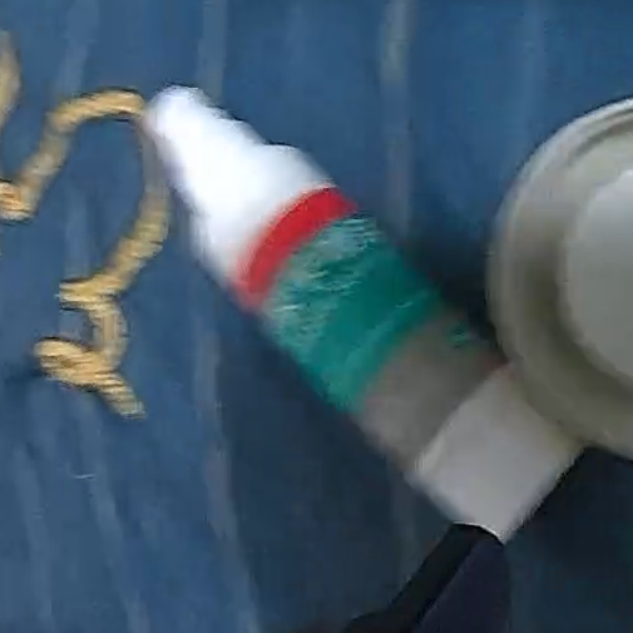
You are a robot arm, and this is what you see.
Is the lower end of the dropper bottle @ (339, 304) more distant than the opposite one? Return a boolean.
False
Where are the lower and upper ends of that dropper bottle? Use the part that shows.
(543, 497) and (160, 92)
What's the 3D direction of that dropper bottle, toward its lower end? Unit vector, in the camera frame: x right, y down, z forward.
x=0.66, y=0.65, z=-0.37
